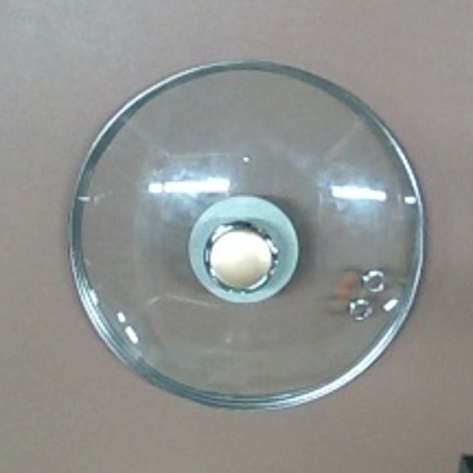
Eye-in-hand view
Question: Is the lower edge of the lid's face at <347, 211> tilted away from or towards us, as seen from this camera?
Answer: Away.

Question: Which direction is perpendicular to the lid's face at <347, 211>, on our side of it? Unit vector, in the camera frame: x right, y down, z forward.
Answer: x=-0.08, y=0.19, z=-0.98

